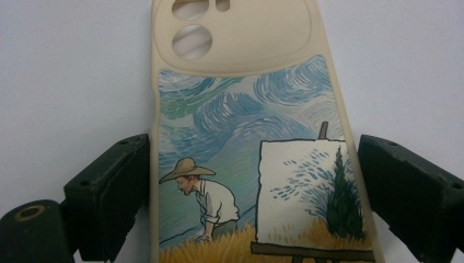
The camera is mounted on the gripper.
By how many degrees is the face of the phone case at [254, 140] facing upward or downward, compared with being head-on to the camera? Up by 19°.
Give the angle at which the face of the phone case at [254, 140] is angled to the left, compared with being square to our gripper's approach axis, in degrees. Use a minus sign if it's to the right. 3
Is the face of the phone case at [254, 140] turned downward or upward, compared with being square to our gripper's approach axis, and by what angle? Up by 39°.
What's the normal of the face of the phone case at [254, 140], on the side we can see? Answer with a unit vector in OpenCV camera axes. x=-0.04, y=-0.37, z=-0.93
